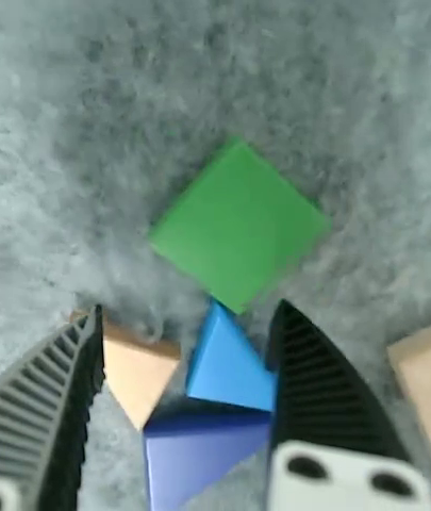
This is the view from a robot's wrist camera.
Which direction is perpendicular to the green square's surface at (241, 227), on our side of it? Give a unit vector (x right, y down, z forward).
(0.17, 0.34, -0.92)
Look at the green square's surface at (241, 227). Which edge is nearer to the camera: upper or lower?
Upper
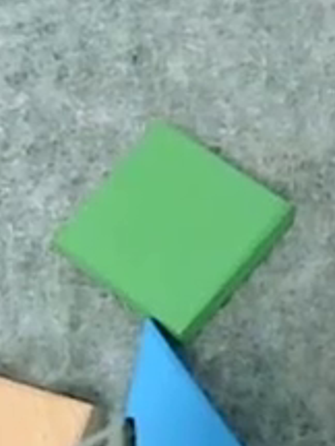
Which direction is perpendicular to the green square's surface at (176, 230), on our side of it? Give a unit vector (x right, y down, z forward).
(-0.19, -0.39, -0.90)
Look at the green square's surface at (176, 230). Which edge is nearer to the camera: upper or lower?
Lower
